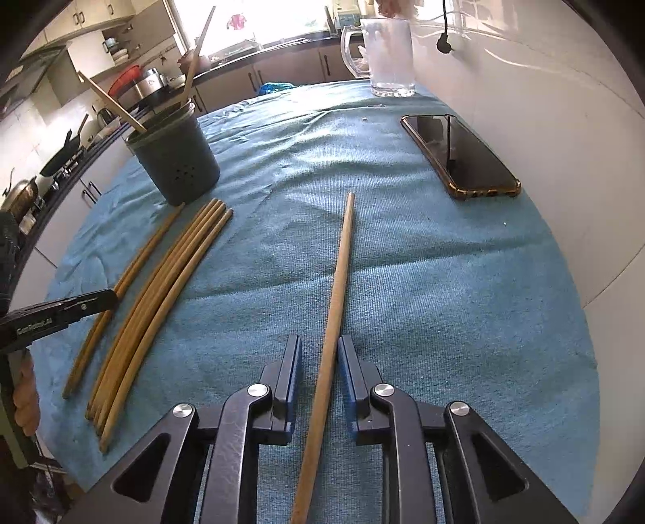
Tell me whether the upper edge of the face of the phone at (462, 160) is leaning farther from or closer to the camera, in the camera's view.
Farther.
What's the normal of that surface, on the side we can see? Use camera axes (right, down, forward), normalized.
(-0.23, -0.55, -0.80)
